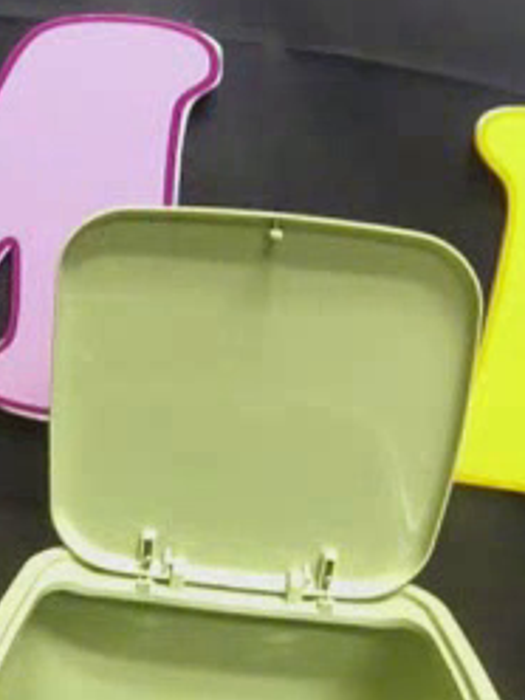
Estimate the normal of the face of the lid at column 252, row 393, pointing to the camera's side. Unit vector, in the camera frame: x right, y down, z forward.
x=0.01, y=0.19, z=-0.98
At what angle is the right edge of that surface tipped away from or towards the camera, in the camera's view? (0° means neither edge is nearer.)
0 deg
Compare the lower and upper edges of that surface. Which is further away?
the lower edge
